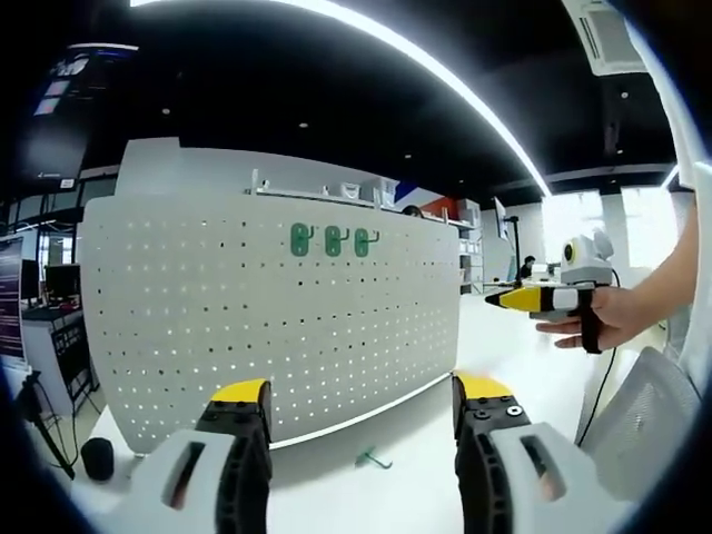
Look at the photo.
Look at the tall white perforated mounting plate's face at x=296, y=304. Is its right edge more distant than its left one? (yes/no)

yes

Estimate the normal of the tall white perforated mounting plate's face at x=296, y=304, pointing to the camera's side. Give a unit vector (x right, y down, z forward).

x=0.56, y=-0.01, z=-0.83

